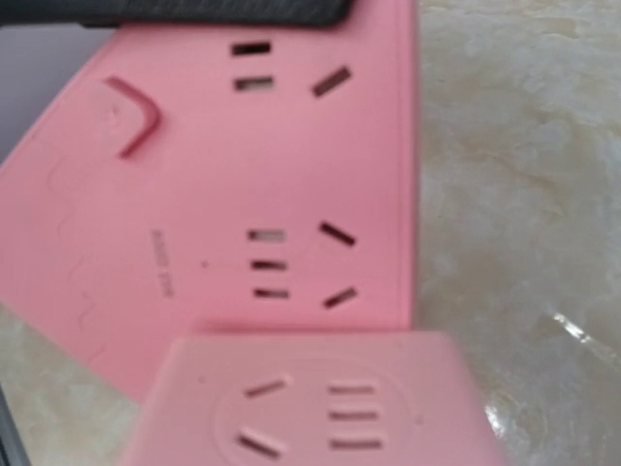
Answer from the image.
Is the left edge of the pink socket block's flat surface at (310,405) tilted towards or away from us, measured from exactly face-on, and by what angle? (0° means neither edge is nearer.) 1 degree away.
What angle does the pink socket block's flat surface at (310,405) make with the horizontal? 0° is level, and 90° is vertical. 35 degrees.
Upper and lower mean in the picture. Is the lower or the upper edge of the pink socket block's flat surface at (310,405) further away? Upper.
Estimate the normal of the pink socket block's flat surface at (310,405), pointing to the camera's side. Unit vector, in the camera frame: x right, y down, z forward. (-0.01, -0.91, -0.41)
